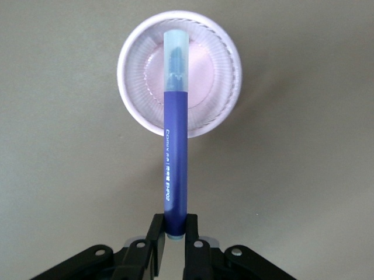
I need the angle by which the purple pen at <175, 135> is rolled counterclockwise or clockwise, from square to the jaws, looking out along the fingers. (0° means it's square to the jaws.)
clockwise by 2 degrees

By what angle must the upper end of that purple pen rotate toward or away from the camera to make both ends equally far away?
turn it away from the camera by 7 degrees

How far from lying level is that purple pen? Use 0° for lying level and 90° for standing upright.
12 degrees

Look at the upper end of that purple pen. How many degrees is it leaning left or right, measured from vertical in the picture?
right by 1 degree

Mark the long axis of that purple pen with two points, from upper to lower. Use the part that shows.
<177, 29> and <174, 239>

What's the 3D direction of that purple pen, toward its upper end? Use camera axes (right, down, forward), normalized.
(0.02, -0.99, -0.11)

